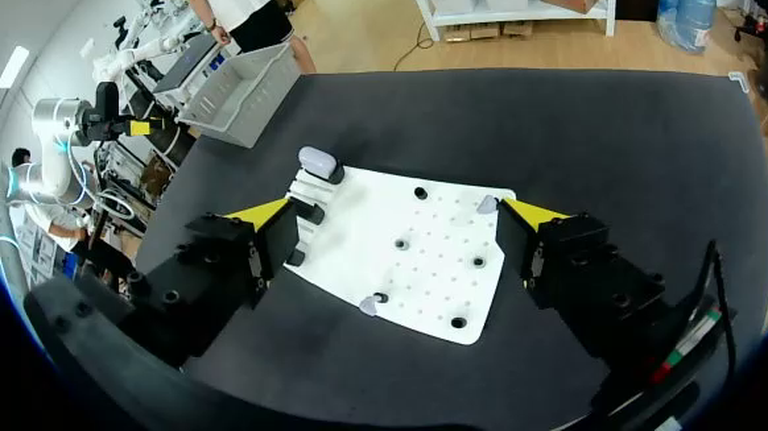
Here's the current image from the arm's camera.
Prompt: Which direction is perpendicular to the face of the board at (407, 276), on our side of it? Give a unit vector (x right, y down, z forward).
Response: [-0.42, -0.35, -0.84]

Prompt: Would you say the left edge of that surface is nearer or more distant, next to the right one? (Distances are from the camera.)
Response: more distant

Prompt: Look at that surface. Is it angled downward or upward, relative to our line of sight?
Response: up

